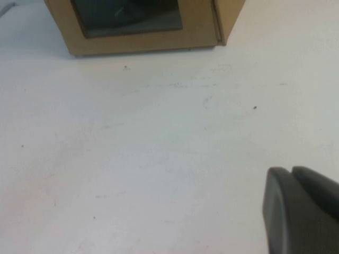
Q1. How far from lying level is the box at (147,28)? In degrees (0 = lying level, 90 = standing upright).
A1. 4°

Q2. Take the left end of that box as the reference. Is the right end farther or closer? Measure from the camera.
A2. closer

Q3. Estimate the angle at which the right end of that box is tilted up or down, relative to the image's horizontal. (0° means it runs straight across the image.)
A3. 2° up

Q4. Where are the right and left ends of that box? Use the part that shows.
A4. (243,24) and (49,32)

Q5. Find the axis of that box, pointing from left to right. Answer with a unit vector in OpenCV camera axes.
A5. [0.93, 0.08, -0.35]

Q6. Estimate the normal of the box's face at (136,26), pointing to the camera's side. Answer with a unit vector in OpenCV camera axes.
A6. [-0.31, 0.68, -0.67]

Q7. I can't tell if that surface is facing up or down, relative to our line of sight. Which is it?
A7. down

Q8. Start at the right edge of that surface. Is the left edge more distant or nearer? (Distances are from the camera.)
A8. more distant

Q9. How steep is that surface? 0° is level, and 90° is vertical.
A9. 89°

